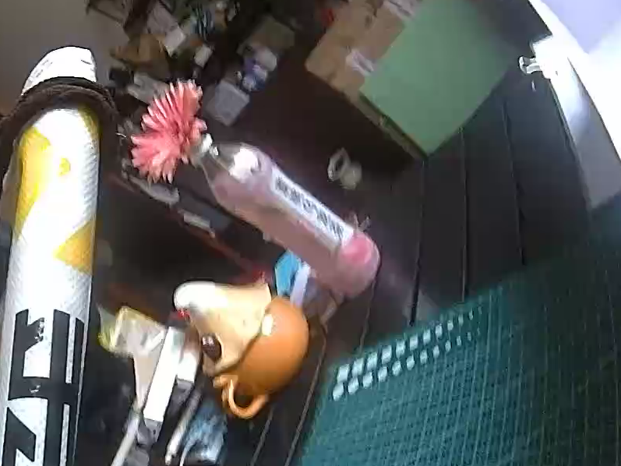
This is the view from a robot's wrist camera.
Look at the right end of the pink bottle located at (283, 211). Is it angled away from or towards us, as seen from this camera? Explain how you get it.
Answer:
Ends: right (370, 284); left (192, 143)
Axis, left to right (right, down, forward): (0.76, 0.59, 0.26)
Result: away from us
